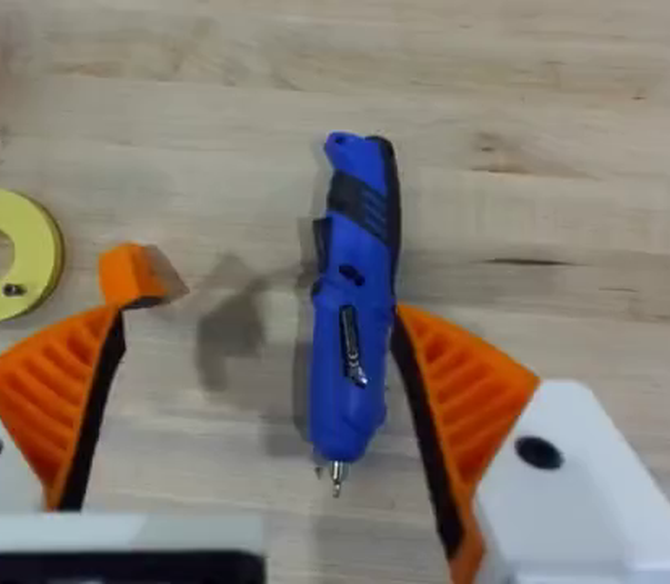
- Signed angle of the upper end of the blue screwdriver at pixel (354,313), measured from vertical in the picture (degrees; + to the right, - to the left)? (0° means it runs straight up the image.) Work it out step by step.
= Ends: upper (368,134); lower (340,496)
Result: 4
